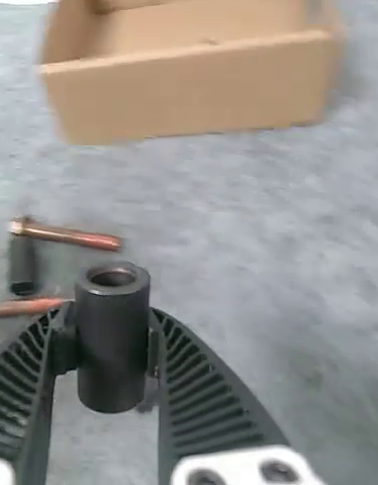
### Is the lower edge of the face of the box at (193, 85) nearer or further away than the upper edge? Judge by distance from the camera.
Further away.

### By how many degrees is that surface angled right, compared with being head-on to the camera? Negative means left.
-1

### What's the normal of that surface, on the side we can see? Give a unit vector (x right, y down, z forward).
(-0.03, 0.84, -0.54)

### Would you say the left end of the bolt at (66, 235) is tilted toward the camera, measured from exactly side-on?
No.

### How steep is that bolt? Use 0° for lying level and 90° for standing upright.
5°.

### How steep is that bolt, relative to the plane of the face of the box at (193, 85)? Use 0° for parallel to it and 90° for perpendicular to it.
11°.

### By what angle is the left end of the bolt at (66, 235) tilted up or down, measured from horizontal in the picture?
11° up.

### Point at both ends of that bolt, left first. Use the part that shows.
(9, 224) and (120, 245)

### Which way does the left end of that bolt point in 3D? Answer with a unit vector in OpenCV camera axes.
(-0.98, -0.18, 0.12)

